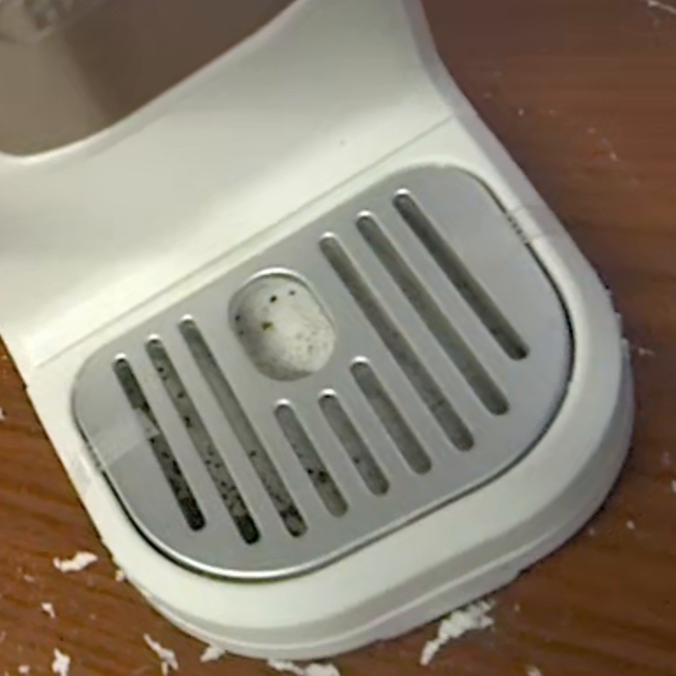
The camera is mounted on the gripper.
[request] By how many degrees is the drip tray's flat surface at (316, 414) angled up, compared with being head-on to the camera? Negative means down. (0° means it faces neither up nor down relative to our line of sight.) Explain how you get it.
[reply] Normal (right, down, forward): [-0.24, -0.42, -0.87]
Result: 23
